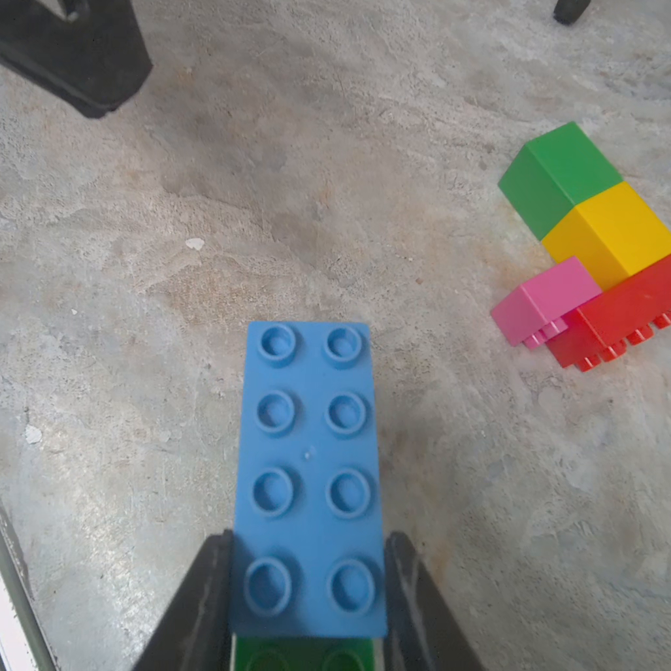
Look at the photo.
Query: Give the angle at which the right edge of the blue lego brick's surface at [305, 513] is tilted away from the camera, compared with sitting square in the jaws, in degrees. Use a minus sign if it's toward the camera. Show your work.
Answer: Normal (right, down, forward): (0.03, -0.41, -0.91)
Line between the fingertips: (1.00, 0.01, 0.07)
Result: -2
